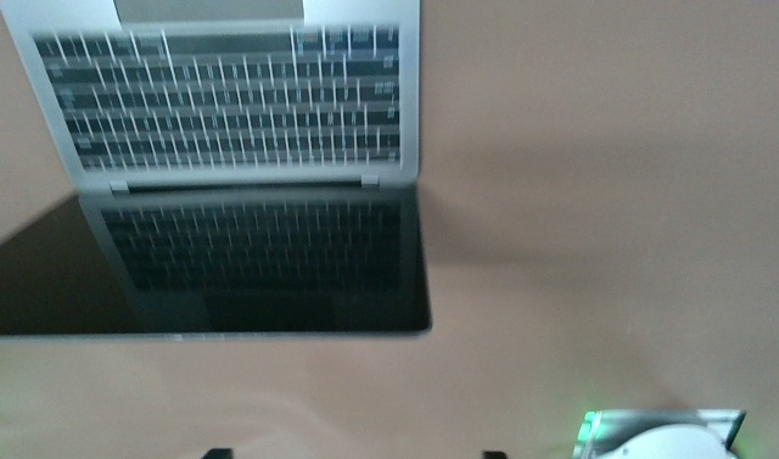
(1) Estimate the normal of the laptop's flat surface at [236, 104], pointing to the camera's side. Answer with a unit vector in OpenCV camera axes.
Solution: x=0.00, y=0.41, z=-0.91
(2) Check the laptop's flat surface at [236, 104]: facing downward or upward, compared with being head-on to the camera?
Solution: Downward
